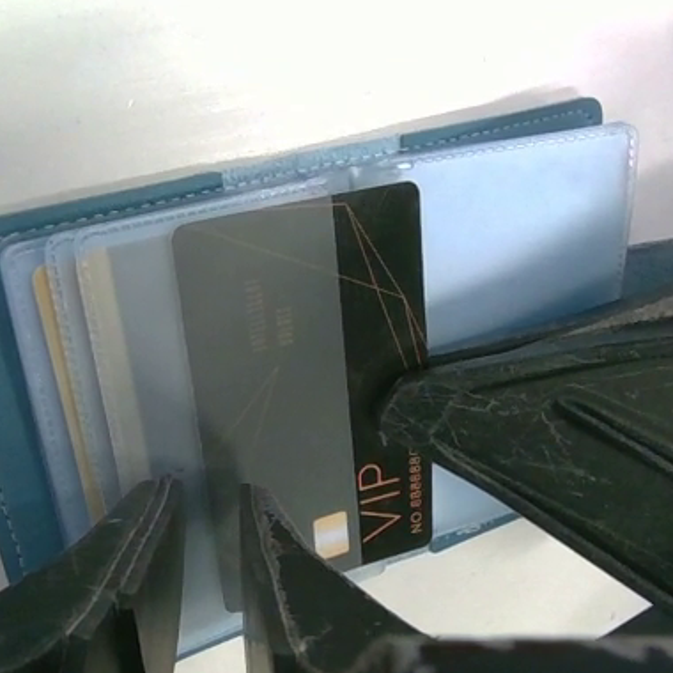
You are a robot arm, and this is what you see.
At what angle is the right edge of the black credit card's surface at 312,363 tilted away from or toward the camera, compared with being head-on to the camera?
28° away from the camera
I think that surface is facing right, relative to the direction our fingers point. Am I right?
yes
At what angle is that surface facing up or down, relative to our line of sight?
16° down
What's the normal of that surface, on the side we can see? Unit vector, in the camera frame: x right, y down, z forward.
[0.48, 0.21, -0.85]
